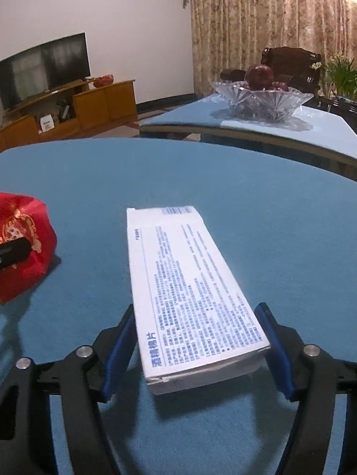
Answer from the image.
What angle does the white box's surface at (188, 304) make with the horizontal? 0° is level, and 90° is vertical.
7°
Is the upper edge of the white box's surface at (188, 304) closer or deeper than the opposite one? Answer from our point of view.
deeper
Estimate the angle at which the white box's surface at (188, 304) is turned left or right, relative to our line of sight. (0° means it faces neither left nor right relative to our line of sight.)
0°
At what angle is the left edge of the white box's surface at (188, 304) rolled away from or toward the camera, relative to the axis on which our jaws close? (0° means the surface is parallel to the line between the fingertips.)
1° toward the camera
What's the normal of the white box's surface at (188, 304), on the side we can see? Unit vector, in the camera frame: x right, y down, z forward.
(-0.03, -0.79, -0.61)
